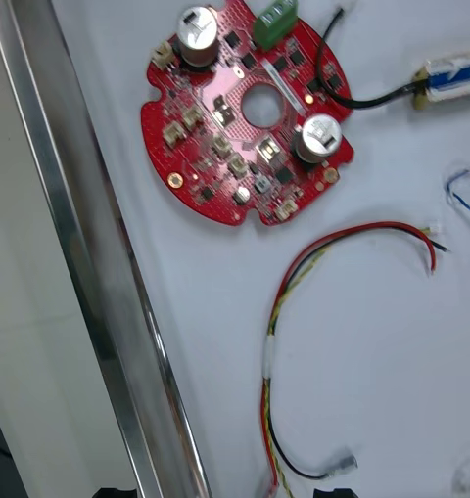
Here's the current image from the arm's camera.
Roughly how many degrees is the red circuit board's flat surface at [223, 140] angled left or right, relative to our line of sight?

2 deg right

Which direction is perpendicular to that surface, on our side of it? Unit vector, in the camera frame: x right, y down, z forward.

(0.07, -0.01, -1.00)

